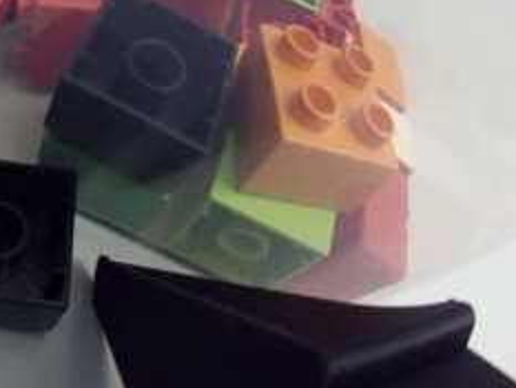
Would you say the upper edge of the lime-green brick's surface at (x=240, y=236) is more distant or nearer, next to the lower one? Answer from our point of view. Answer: nearer
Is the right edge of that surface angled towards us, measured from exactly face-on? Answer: yes
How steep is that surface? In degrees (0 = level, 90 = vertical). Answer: 87 deg
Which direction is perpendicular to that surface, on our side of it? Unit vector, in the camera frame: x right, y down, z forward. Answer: (-0.19, 0.78, -0.59)
